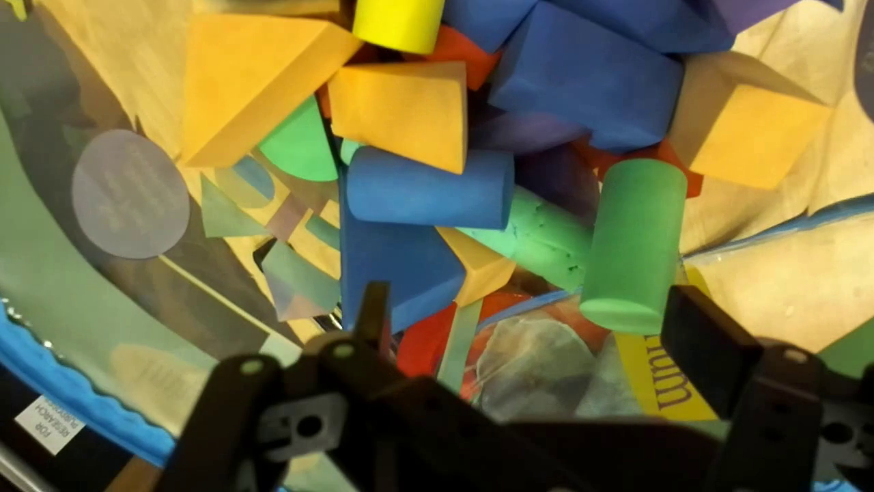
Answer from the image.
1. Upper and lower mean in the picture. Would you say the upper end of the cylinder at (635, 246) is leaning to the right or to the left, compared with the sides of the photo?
right
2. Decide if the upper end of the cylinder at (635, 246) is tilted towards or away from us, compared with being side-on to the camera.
away
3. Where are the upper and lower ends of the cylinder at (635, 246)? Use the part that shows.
(648, 159) and (621, 332)
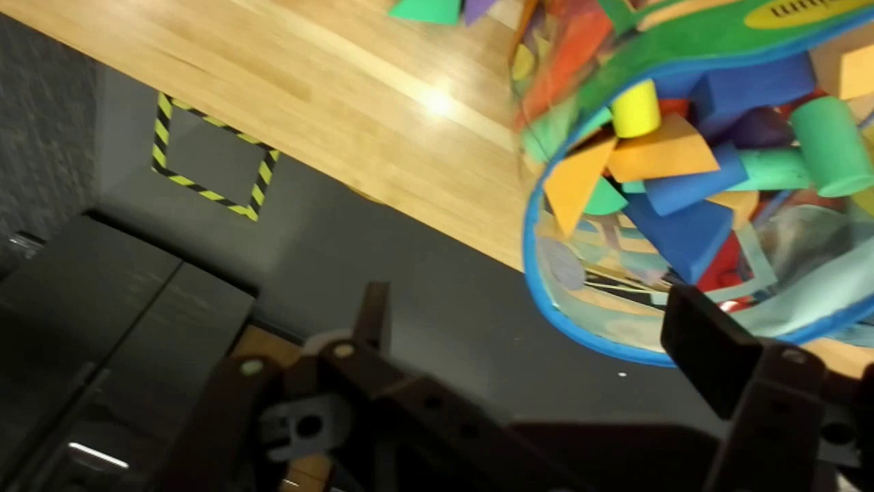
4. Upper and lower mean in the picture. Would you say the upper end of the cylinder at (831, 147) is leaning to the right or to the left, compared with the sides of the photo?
left
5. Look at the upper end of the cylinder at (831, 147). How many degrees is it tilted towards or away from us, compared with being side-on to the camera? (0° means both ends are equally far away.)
21° away
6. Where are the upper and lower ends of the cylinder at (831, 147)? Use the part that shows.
(817, 98) and (845, 196)
